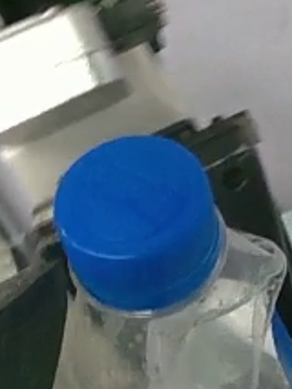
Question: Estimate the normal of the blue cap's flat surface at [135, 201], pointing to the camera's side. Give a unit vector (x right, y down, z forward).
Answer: [-0.25, -0.58, -0.77]

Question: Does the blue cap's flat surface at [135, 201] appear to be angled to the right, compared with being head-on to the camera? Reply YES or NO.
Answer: NO

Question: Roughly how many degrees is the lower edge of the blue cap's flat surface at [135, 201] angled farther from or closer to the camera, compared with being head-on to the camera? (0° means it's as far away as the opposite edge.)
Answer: 37 degrees closer.

